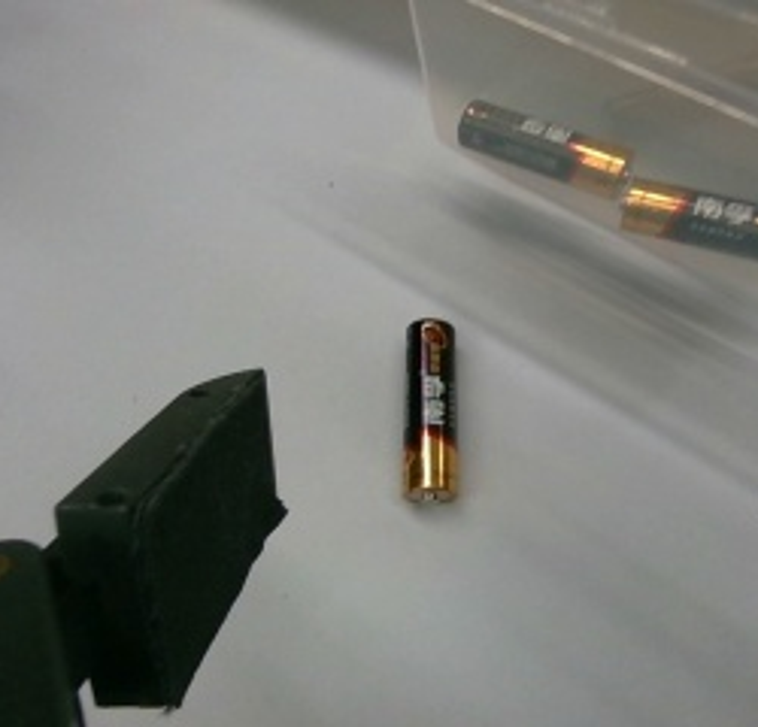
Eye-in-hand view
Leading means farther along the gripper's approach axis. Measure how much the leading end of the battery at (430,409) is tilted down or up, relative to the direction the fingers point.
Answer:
Up by 47 degrees
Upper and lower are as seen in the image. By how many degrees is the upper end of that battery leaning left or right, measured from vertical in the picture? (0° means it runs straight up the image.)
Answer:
0 degrees
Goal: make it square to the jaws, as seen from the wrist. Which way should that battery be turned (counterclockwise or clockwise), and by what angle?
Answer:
Turn it clockwise by 2 degrees
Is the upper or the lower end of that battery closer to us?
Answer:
Lower
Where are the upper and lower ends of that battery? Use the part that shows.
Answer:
(430,319) and (430,501)
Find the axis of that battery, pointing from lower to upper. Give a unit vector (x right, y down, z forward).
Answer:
[0.03, -0.91, 0.42]
